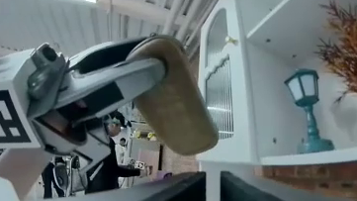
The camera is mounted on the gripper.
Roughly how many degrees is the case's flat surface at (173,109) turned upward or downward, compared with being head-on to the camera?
33° downward

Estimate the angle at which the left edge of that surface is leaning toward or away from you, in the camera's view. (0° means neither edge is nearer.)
7° away from me

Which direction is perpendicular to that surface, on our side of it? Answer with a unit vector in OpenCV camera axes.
x=-0.08, y=0.50, z=-0.86

